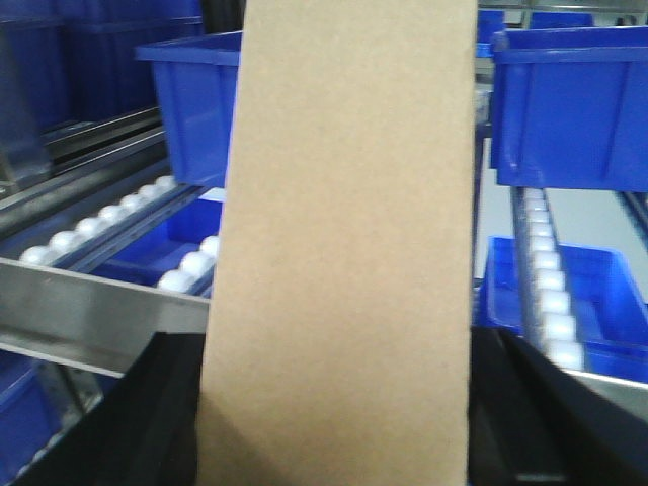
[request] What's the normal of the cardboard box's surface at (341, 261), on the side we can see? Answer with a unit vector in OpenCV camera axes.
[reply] [-0.08, -0.10, -0.99]
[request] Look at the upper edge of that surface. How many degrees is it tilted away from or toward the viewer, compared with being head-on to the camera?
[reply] 4° away
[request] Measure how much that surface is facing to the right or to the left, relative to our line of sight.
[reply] 3° left
